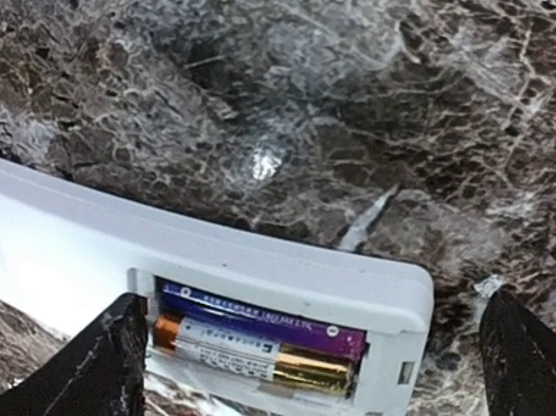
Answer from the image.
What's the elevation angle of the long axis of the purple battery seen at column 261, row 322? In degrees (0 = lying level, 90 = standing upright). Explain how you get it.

Ends: right column 365, row 346; left column 159, row 290
Axis, left to right (right, down, forward): [0.95, 0.21, -0.23]
Up: [-0.32, 0.36, -0.88]
Result: 1 degree

